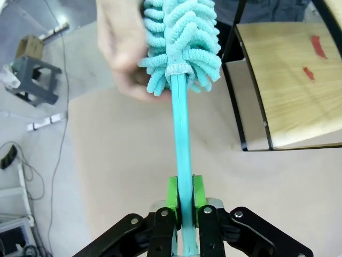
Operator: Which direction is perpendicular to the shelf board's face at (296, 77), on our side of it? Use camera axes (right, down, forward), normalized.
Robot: x=-0.11, y=-0.12, z=-0.99
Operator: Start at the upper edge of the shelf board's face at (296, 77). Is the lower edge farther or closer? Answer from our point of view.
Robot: closer
